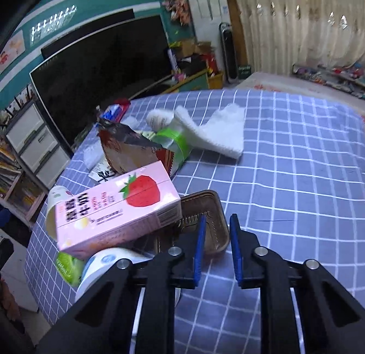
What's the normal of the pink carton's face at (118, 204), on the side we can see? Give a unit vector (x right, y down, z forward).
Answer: [-0.04, -0.59, -0.81]
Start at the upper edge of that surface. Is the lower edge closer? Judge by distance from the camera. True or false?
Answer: true
